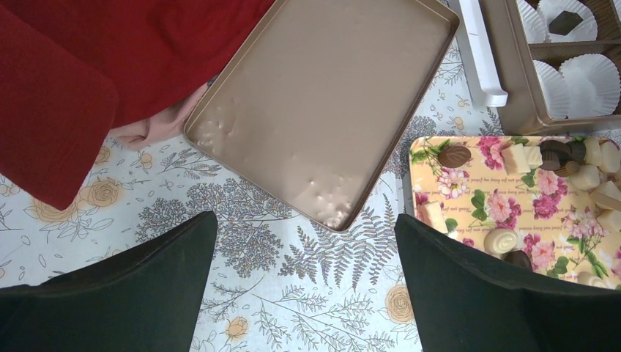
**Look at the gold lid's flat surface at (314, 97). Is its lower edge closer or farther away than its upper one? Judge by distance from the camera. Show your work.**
Normal (right, down, forward): [0.16, -0.19, -0.97]
Result: closer

